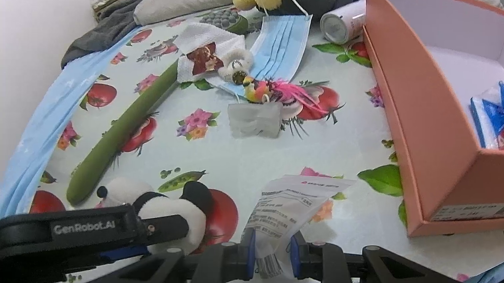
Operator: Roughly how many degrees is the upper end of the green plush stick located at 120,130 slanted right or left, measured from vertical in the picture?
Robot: 39 degrees right
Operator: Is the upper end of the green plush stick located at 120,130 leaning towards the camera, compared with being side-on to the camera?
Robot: no
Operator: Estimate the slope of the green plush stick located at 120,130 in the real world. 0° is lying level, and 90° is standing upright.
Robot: 0 degrees
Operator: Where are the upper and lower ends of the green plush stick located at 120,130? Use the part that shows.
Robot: 182,66 and 69,202
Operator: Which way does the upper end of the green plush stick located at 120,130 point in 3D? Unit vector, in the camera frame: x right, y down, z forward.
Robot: x=0.48, y=-0.73, z=0.48
